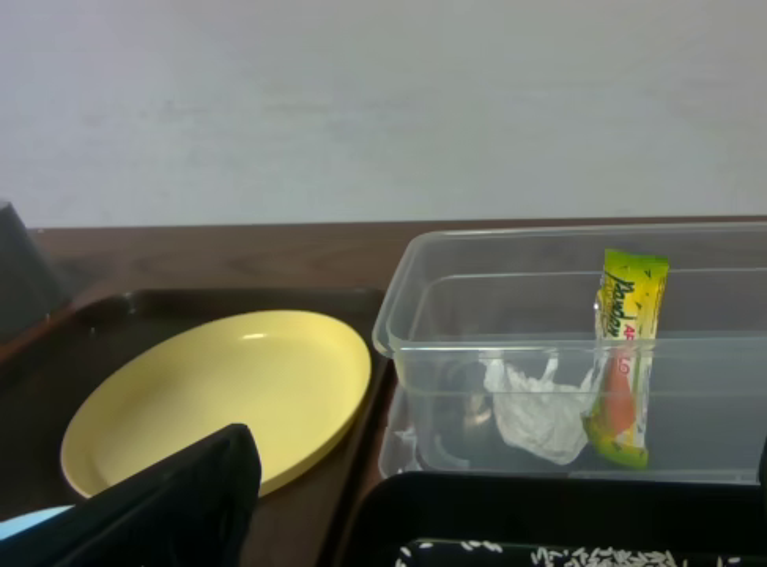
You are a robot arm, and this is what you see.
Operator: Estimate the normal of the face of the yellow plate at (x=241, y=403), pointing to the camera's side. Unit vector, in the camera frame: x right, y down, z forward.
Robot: [-0.16, -0.85, -0.50]
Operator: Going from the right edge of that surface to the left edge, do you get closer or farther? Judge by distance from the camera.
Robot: Farther.
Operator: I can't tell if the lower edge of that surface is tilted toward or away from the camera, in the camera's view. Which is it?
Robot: Toward the camera.
